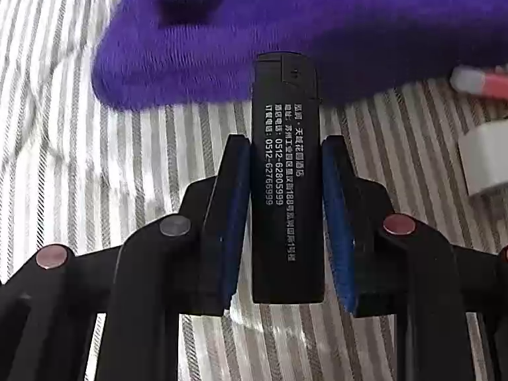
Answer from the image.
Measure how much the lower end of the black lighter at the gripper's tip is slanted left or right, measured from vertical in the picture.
2° right
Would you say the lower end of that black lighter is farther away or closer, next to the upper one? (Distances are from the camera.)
closer
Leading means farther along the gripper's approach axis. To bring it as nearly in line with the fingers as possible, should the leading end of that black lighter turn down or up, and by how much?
turn it 45° down
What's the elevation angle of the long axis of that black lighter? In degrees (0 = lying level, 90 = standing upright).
3°
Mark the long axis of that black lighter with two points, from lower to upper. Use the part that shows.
column 290, row 304 and column 281, row 52
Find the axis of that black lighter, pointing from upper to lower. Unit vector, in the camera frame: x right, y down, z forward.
x=0.01, y=0.99, z=-0.15
